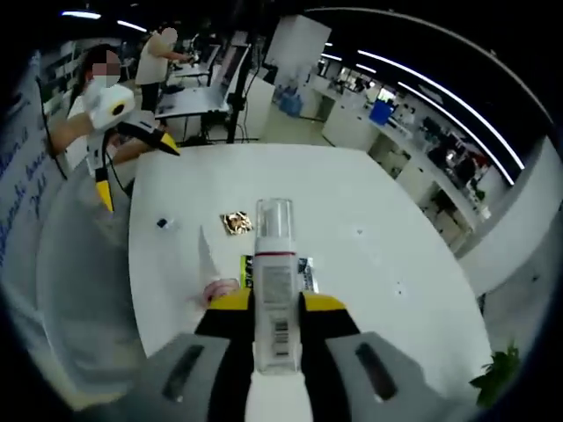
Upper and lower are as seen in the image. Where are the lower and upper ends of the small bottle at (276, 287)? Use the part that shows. (279, 374) and (274, 199)
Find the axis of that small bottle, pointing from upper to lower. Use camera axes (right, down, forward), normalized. (0.04, 0.89, -0.45)
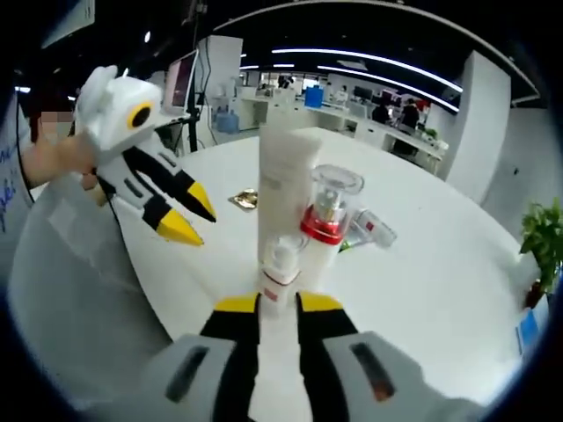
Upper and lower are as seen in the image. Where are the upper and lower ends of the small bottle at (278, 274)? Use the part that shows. (284, 232) and (272, 315)
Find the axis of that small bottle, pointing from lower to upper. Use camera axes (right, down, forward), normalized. (0.10, -0.86, -0.50)
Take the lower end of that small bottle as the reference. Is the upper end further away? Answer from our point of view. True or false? false
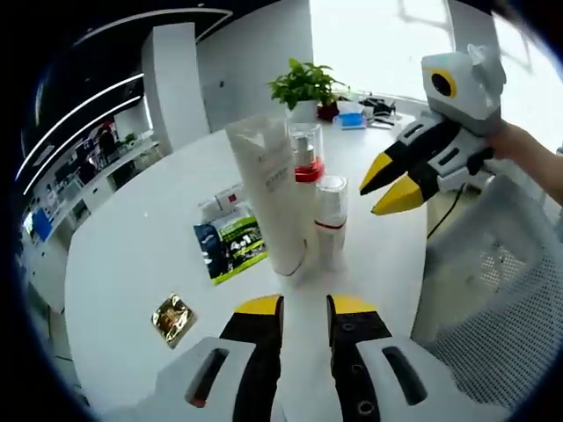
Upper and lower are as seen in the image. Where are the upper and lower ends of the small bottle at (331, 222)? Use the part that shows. (331, 175) and (329, 270)
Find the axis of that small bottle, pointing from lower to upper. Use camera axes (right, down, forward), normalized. (-0.14, -0.83, -0.55)
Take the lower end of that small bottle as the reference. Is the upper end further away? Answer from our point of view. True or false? false
